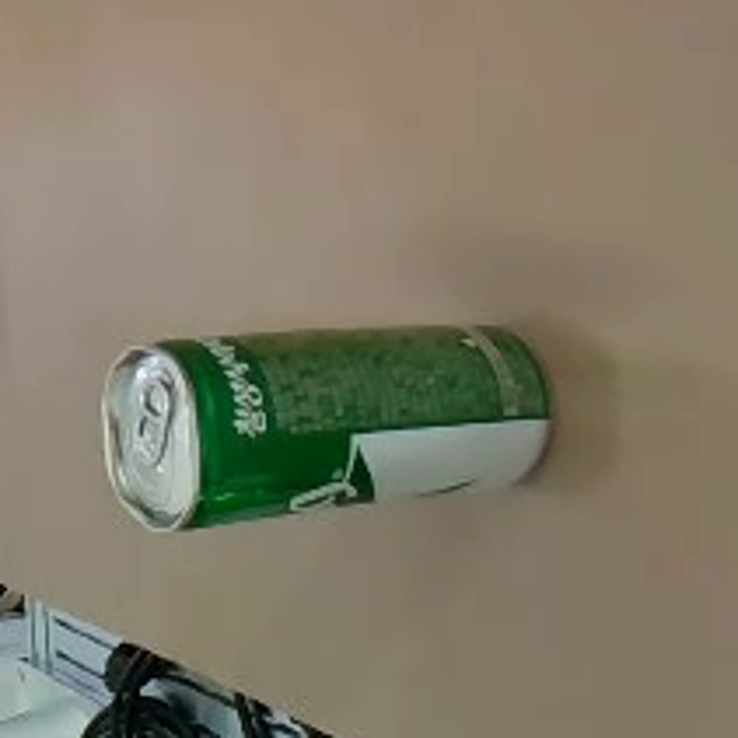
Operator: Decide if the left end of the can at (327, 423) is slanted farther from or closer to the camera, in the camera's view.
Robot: closer to the camera
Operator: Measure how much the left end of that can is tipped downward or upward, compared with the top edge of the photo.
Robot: 6° downward
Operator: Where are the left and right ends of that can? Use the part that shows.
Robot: (105, 448) and (549, 404)
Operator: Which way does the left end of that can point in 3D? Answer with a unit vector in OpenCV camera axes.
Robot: (-0.82, 0.07, -0.57)
